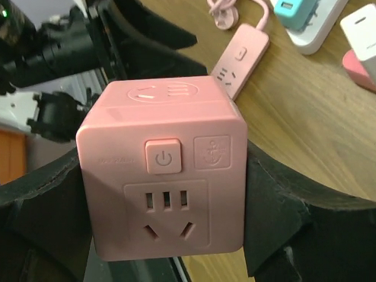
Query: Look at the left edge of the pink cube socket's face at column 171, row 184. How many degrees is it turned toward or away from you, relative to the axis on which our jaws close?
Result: 2 deg toward me
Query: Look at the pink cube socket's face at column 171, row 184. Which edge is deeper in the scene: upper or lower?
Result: The lower edge
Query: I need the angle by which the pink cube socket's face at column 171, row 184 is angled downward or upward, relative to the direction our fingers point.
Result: 37 deg upward
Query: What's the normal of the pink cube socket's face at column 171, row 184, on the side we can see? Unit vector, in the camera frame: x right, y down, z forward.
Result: x=0.06, y=0.36, z=-0.93
